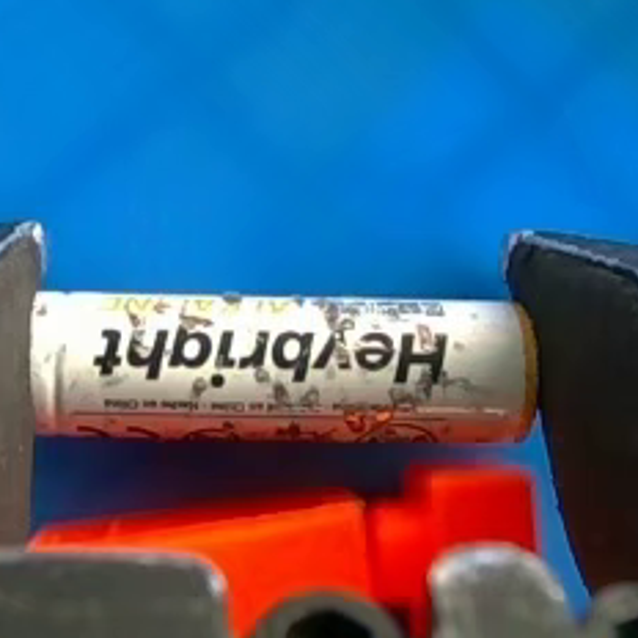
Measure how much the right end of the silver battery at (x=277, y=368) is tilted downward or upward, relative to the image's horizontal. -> 3° downward
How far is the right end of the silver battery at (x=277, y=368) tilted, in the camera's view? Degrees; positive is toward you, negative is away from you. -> -6
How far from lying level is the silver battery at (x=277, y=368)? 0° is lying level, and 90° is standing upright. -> 1°
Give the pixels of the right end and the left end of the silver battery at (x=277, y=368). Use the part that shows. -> (x=534, y=382) and (x=27, y=354)
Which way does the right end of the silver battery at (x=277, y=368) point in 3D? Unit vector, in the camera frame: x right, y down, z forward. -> (0.99, 0.05, 0.13)
